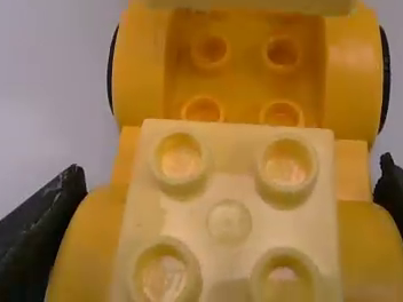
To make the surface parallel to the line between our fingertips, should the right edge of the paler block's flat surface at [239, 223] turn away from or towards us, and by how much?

turn it 3° away from us

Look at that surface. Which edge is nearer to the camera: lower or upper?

lower

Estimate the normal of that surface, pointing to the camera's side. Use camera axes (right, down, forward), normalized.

x=-0.10, y=-0.34, z=-0.93

